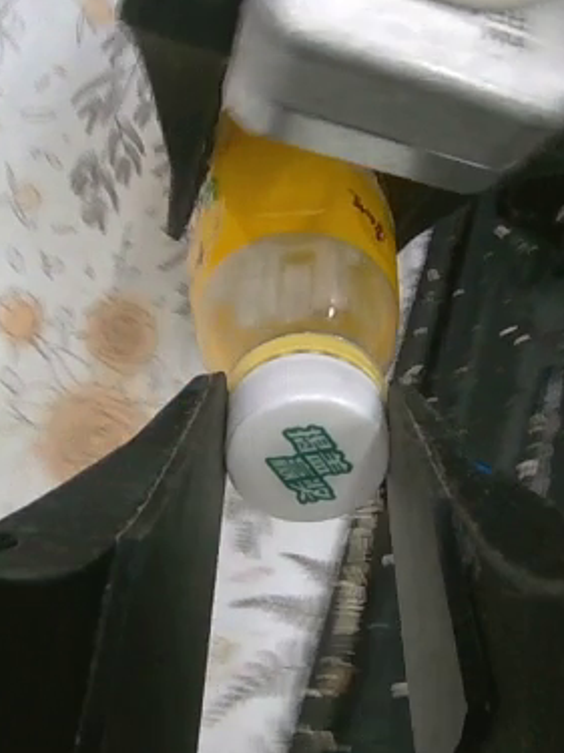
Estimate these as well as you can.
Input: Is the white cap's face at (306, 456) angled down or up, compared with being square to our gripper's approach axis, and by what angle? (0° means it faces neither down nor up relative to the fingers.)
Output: 27 deg up.
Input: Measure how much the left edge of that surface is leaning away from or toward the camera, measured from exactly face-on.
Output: 4 deg toward.
